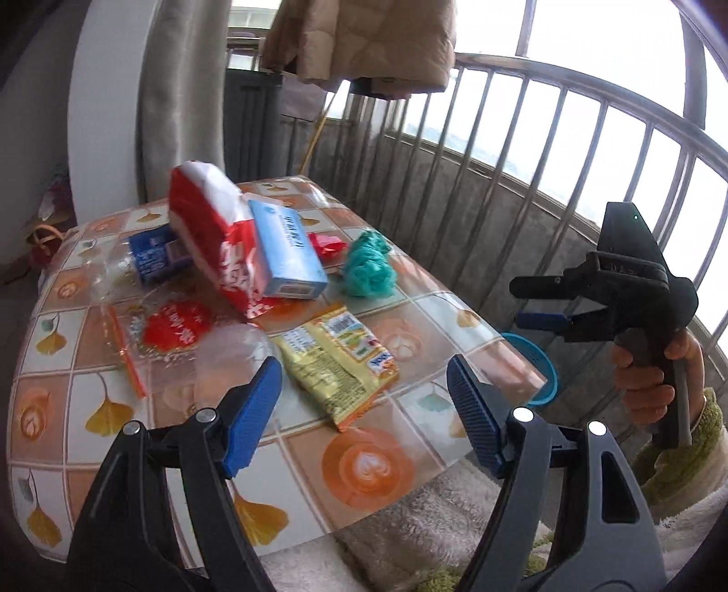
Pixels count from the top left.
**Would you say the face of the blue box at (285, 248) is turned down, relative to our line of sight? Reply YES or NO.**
NO

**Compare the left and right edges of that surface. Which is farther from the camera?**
right

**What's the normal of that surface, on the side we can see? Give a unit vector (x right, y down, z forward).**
x=0.59, y=-0.62, z=-0.52

